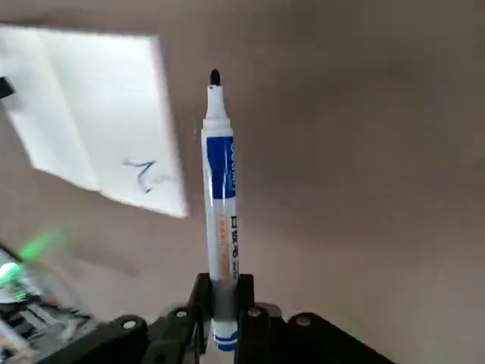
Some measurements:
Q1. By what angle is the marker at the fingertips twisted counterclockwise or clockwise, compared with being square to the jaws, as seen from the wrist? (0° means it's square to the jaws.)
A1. 1° CCW

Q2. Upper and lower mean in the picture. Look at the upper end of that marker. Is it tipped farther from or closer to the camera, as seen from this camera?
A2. closer

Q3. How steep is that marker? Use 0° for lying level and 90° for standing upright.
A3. 24°

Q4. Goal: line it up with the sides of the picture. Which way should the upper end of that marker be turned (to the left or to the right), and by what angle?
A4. turn it 2° right

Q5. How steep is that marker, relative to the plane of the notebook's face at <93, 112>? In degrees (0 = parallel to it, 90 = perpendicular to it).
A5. 24°

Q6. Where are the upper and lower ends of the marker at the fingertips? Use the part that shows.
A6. <215, 69> and <226, 351>

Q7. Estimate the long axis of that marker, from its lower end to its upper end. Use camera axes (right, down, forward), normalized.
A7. [-0.02, -0.98, -0.17]

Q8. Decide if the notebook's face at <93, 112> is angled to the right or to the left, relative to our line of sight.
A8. left

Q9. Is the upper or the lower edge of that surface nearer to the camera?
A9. upper

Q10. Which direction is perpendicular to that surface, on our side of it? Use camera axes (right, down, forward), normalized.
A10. [-0.42, 0.54, -0.73]

